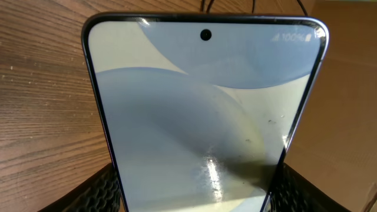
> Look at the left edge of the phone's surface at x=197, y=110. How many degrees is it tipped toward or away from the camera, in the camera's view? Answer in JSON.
{"direction": "toward", "degrees": 2}
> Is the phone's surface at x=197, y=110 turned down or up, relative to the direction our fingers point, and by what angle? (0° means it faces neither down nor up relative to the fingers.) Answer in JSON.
{"direction": "down", "degrees": 4}
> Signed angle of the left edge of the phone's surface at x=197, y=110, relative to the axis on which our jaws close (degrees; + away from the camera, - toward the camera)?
0
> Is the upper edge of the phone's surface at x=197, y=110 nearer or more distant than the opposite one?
nearer
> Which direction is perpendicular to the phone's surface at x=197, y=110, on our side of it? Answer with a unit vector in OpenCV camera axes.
x=-0.01, y=0.50, z=-0.87
